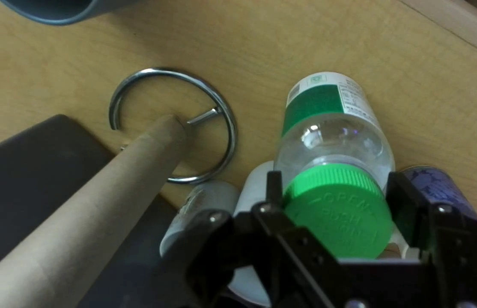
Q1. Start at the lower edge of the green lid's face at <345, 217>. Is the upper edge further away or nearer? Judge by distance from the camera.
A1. Nearer.

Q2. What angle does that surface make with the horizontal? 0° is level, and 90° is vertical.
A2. 7°.

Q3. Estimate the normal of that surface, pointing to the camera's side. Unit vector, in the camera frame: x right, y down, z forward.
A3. [-0.17, 0.37, -0.91]

